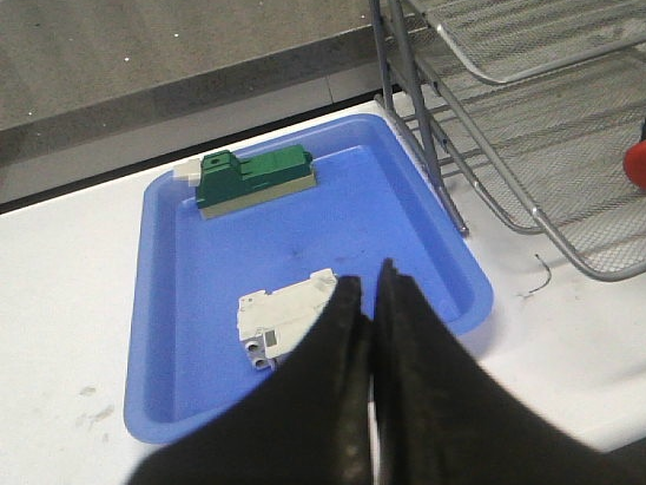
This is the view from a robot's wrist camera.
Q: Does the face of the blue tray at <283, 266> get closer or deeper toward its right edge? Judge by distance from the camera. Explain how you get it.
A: Normal (right, down, forward): (-0.25, -0.73, -0.64)
Result: Closer
